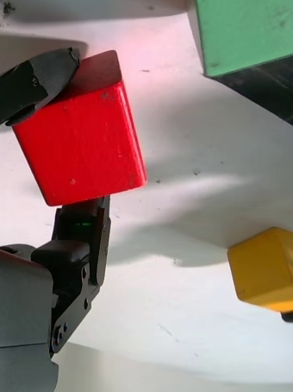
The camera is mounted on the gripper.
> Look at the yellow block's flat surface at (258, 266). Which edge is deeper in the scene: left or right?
Left.
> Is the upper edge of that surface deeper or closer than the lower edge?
Deeper.
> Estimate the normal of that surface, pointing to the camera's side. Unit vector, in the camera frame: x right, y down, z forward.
[-0.82, -0.27, -0.51]
